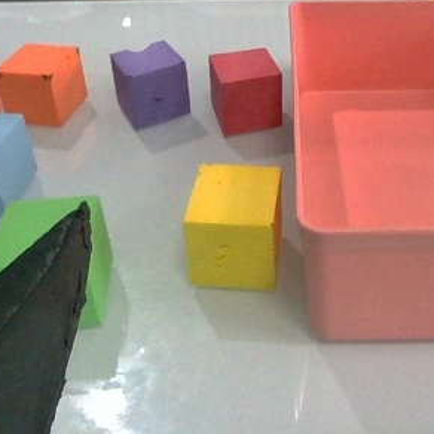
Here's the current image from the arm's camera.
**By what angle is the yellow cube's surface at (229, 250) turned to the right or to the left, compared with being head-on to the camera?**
10 deg to the left

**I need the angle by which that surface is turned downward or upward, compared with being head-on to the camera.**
47 deg downward

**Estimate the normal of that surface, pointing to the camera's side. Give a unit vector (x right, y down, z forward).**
x=-0.14, y=0.69, z=-0.71

